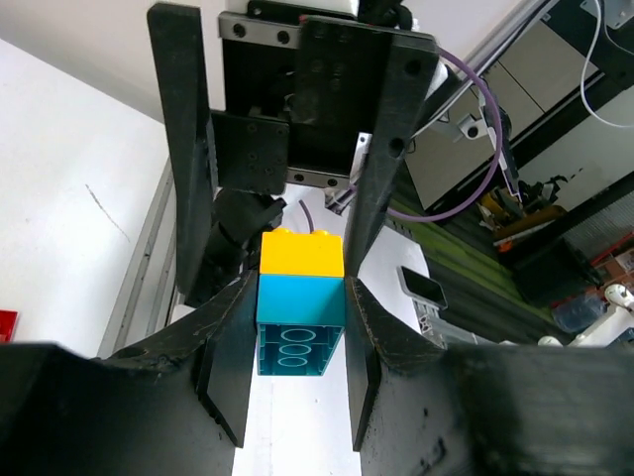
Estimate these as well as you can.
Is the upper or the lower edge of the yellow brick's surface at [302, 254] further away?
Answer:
The upper edge
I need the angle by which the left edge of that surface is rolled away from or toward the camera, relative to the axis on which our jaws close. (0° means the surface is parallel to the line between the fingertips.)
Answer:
7 degrees toward the camera
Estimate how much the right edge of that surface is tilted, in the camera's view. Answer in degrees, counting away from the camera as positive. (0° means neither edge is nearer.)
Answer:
6
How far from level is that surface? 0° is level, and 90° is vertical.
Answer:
31 degrees
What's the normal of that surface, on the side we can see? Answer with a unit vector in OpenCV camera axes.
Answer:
(0.12, -0.58, -0.80)
